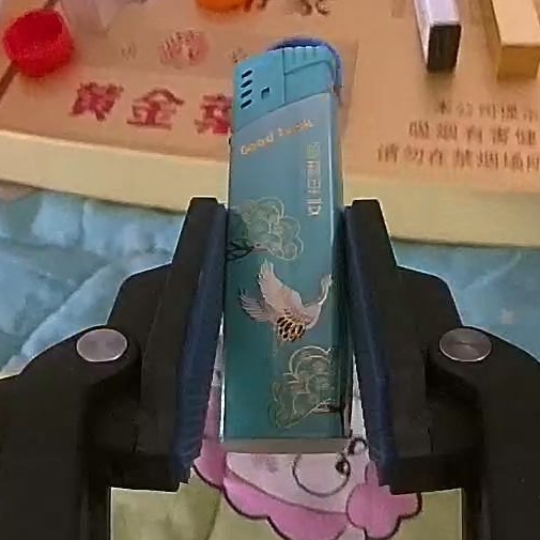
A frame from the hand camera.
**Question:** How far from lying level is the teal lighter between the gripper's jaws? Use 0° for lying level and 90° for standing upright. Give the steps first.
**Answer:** Ends: upper (284, 38); lower (286, 455)
Axis, lower to upper (right, down, forward): [0.01, -0.96, 0.28]
Up: [-0.11, -0.47, -0.87]
Result: 12°.

